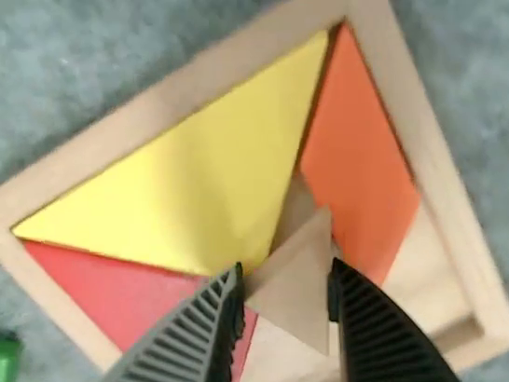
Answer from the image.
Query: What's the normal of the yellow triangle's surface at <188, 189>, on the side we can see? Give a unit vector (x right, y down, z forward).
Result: x=-0.09, y=0.42, z=-0.90
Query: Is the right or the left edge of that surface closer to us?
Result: Right
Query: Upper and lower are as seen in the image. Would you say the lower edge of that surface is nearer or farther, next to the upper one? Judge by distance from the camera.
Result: Farther
